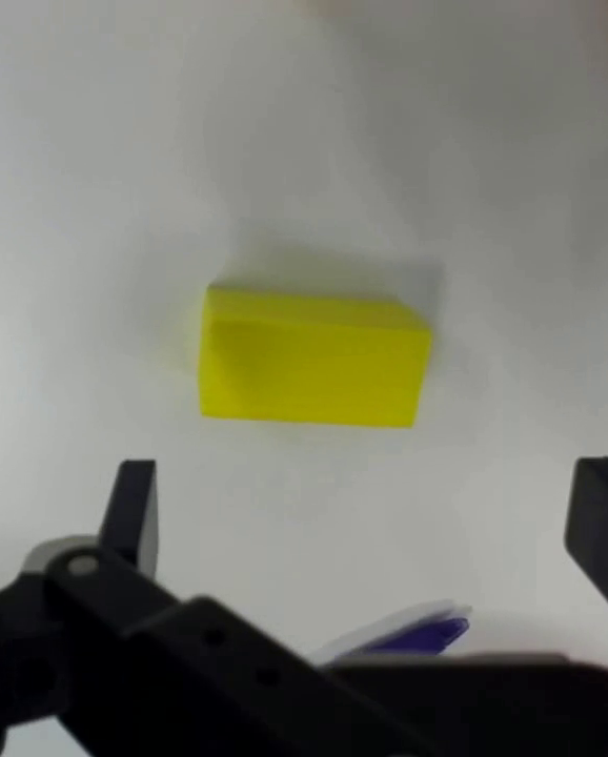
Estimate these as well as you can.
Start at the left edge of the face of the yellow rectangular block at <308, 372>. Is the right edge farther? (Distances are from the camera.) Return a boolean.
true
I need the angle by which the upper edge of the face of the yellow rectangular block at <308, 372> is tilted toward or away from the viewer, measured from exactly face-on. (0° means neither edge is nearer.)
toward the viewer by 21 deg
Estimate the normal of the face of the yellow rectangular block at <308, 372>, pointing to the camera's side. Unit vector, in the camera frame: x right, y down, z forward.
x=0.20, y=0.35, z=-0.92
